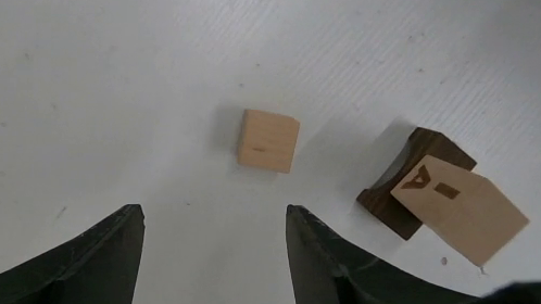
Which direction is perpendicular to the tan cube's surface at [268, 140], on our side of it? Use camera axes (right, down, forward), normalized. x=0.11, y=0.17, z=-0.98
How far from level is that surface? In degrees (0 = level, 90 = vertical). 0 deg
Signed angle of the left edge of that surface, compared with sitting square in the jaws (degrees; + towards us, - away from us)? 1
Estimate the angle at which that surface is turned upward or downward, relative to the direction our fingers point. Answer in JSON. {"direction": "up", "degrees": 39}
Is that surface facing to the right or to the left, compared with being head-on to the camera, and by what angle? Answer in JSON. {"direction": "right", "degrees": 6}
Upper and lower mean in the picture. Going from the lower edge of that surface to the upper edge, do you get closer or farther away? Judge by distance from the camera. closer
